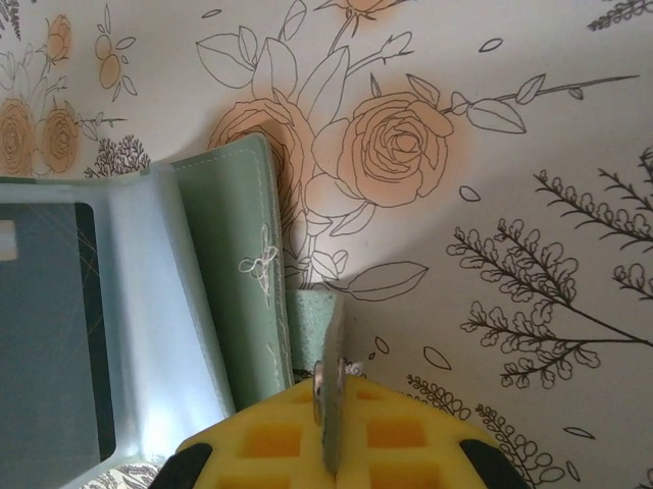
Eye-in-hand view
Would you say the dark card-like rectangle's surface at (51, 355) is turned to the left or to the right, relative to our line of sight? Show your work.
Normal (right, down, forward): x=0.82, y=0.04, z=-0.57
Result: to the right
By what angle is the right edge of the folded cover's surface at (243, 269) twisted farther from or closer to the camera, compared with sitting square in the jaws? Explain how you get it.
Normal (right, down, forward): x=-0.51, y=0.09, z=-0.85
Line between the fingertips: x=1.00, y=-0.02, z=-0.01
Result: 31 deg closer to the camera
